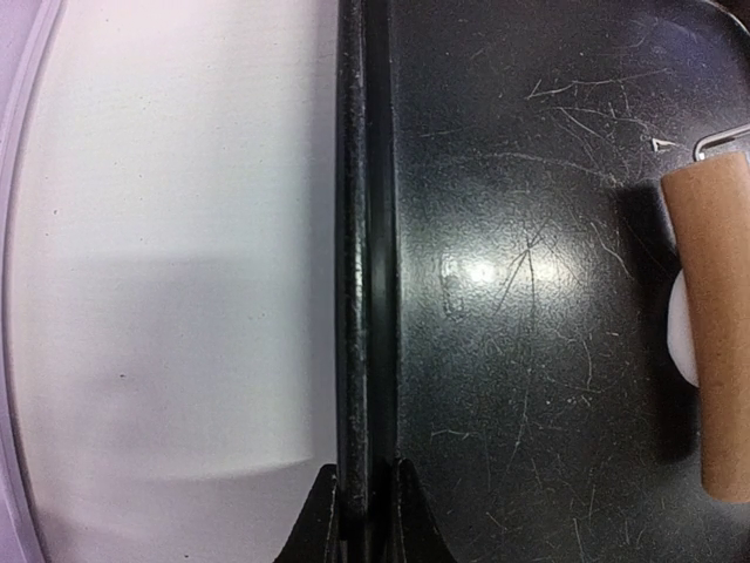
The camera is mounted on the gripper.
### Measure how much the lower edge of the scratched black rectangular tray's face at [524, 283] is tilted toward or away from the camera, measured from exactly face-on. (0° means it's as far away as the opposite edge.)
toward by 4 degrees

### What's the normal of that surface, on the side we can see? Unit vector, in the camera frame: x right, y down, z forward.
[0.05, -0.06, -1.00]

